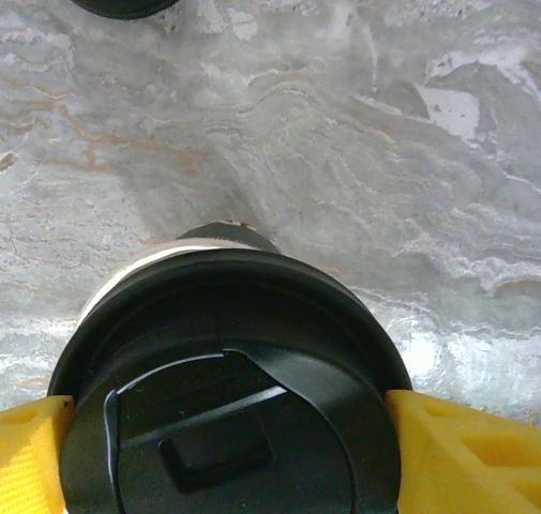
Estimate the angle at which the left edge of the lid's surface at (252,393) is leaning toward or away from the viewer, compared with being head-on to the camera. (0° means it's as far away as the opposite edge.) 4 degrees toward the viewer
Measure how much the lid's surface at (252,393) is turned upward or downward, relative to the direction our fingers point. 10 degrees upward
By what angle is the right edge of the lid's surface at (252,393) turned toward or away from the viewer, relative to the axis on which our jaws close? 0 degrees
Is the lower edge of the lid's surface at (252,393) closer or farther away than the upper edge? farther away
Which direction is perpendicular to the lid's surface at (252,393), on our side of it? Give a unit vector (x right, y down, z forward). [0.11, 0.26, -0.96]
